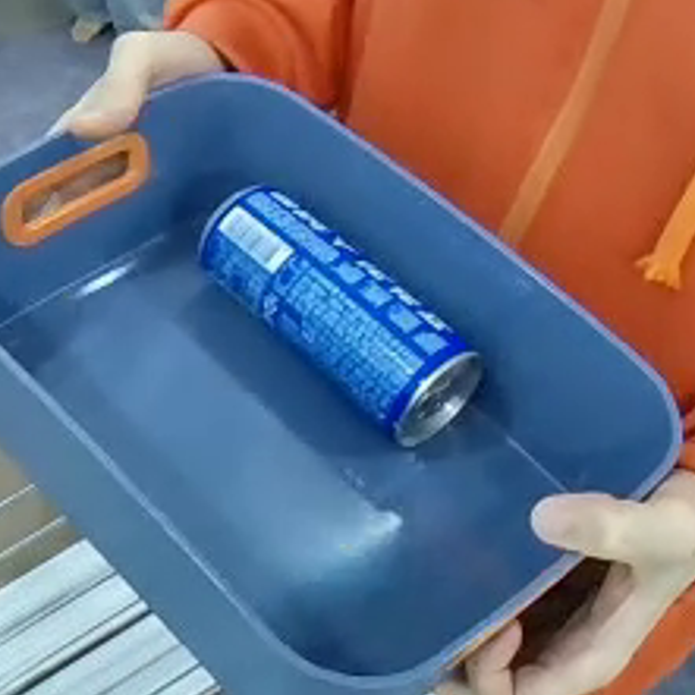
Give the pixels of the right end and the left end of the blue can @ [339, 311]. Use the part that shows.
[461, 412] and [213, 215]
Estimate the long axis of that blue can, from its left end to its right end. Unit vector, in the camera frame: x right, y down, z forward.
x=0.70, y=0.58, z=-0.42
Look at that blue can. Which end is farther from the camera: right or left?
Left
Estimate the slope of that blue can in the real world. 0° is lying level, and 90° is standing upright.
2 degrees
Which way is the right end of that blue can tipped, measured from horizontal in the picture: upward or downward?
Down
